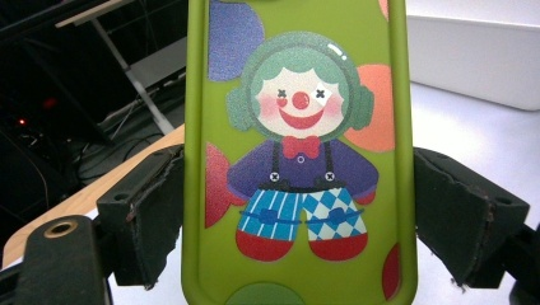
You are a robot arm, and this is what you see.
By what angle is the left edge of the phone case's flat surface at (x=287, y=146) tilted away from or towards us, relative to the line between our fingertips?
1° away from us.
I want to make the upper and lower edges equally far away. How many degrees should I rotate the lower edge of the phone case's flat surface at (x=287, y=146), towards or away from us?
Turn it 6° away from us.
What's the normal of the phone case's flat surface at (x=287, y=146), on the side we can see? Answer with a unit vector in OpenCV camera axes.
x=-0.02, y=-0.08, z=-1.00
